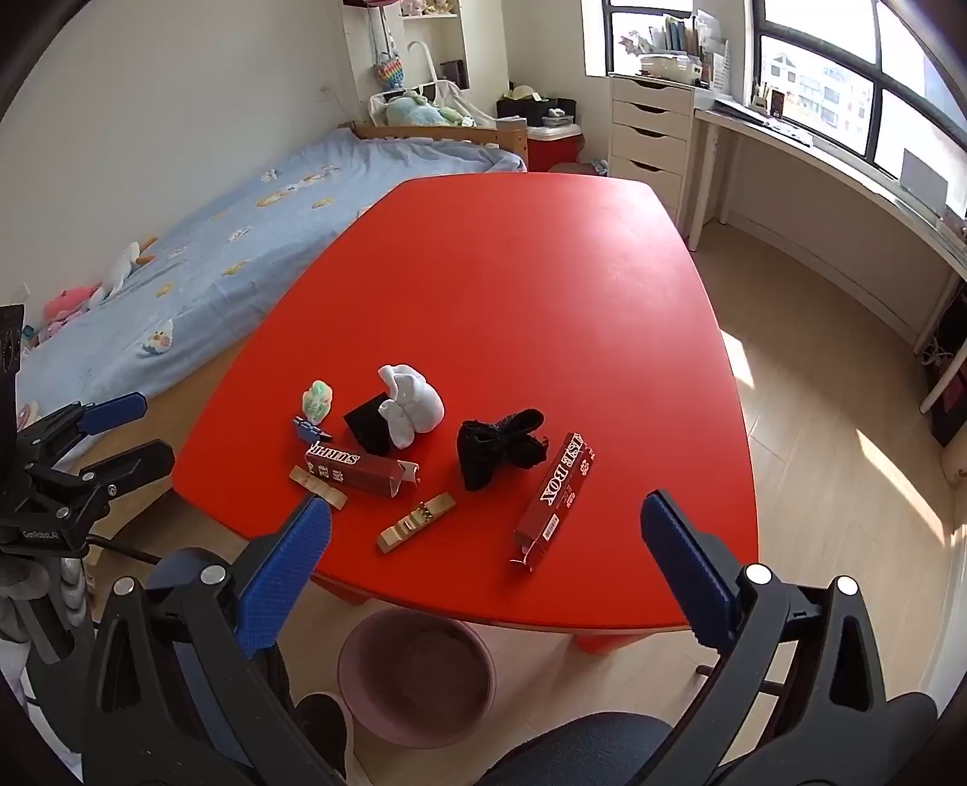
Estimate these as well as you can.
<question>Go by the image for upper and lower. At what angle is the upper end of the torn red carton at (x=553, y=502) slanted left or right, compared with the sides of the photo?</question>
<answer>Right by 29°</answer>
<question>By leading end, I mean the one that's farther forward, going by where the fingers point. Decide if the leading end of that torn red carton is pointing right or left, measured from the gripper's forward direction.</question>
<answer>Right</answer>
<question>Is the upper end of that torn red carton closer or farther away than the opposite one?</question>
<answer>Farther away</answer>
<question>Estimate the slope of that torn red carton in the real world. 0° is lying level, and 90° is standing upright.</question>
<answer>1°</answer>
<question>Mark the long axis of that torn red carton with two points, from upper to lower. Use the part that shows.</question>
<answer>(x=586, y=438) and (x=517, y=564)</answer>
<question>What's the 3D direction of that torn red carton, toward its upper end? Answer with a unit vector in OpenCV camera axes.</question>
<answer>(0.52, -0.68, 0.52)</answer>
